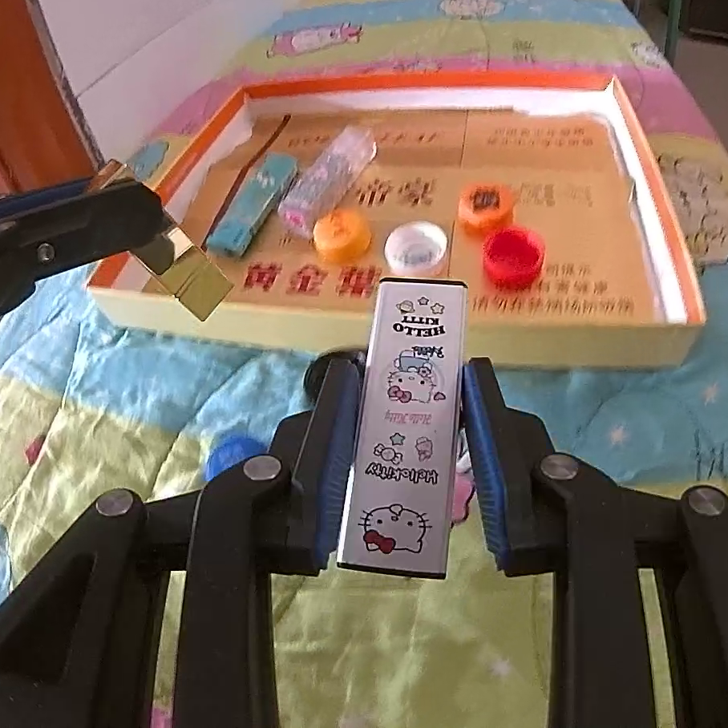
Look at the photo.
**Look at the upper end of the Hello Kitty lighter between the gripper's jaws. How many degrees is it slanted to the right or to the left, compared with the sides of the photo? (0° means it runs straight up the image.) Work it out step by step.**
Ends: upper 422,277; lower 390,573
Result: right by 6°

